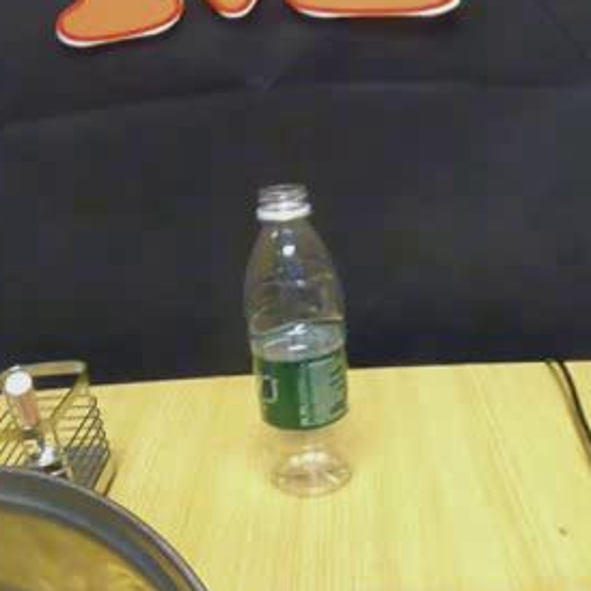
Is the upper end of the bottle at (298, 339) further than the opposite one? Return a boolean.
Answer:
false
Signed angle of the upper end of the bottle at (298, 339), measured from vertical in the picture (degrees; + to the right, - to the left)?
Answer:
-5
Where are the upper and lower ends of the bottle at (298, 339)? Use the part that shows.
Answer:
(285, 184) and (310, 495)
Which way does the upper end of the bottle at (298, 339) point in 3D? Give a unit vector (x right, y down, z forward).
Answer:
(-0.07, -0.98, -0.19)
